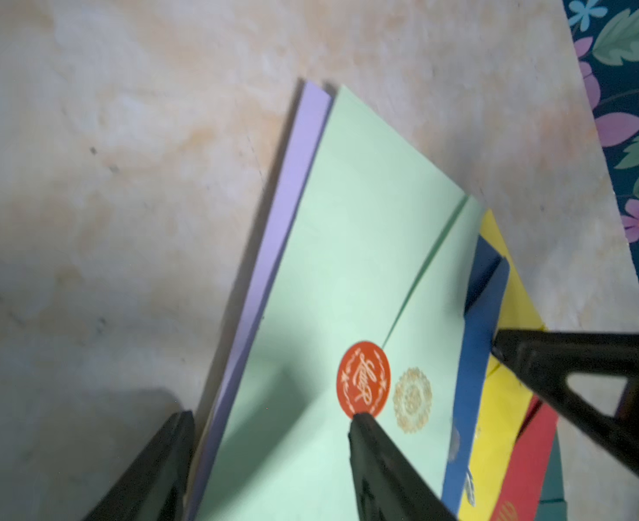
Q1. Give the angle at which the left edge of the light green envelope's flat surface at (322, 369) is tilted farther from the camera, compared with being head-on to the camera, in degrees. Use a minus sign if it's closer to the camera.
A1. -32

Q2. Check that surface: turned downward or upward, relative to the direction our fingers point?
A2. up

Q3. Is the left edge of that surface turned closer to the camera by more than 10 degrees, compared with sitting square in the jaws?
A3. yep

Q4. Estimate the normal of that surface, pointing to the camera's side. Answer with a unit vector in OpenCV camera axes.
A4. x=0.51, y=-0.08, z=-0.86

